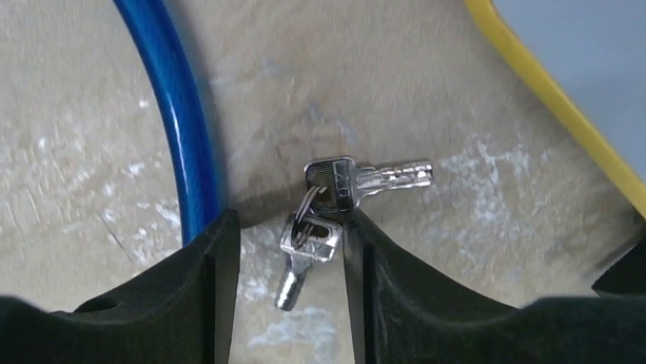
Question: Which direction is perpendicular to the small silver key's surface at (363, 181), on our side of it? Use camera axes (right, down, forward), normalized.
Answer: [0.09, 0.34, -0.94]

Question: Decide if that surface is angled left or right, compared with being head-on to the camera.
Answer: Right.

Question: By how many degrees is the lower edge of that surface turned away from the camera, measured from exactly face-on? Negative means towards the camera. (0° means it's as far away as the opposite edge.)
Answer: 20

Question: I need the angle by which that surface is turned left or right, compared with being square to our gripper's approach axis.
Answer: Right by 3°.

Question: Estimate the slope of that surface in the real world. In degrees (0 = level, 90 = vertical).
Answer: 3°.

